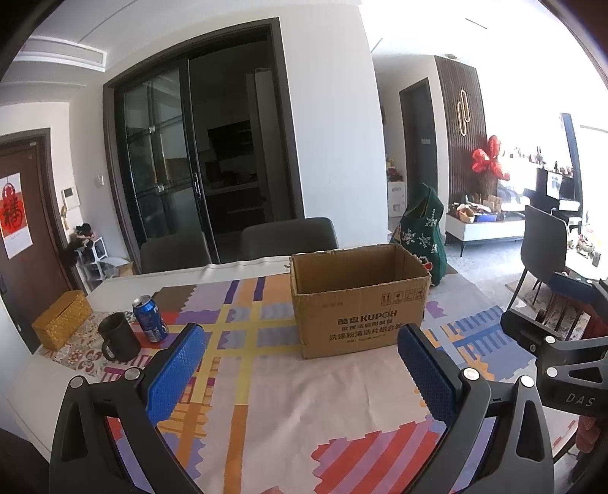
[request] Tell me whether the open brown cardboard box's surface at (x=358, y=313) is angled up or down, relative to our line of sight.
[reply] Down.
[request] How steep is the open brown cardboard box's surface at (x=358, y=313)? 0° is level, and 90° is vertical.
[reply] 88°.
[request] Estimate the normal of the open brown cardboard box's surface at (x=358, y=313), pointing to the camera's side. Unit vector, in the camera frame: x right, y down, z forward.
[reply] x=0.05, y=0.39, z=-0.92
